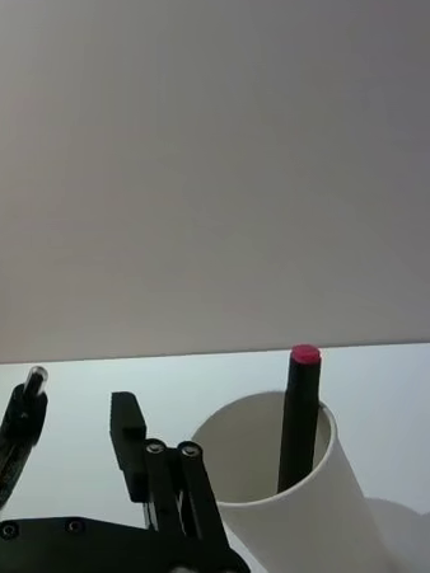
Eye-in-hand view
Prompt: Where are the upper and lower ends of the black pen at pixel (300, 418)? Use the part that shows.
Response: (306, 344) and (293, 496)

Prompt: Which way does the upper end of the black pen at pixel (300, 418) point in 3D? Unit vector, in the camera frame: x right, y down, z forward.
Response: x=0.04, y=-0.96, z=-0.27

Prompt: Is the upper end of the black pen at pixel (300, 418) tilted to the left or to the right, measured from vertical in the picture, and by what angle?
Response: right by 5°

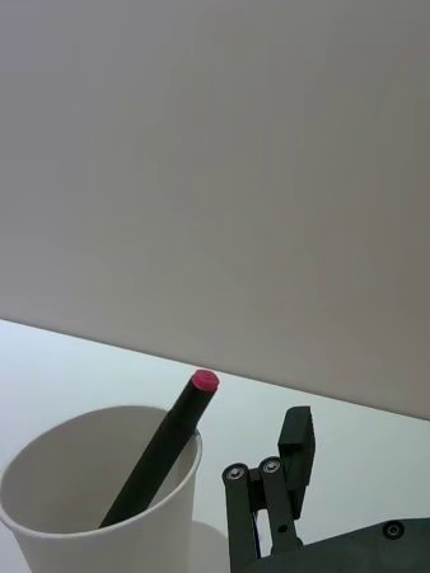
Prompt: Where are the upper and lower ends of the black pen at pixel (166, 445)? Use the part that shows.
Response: (209, 371) and (115, 532)

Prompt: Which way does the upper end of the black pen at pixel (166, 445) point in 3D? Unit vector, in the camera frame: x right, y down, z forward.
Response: x=0.47, y=-0.86, z=-0.21

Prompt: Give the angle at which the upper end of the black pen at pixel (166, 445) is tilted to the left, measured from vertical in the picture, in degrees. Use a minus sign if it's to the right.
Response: -30

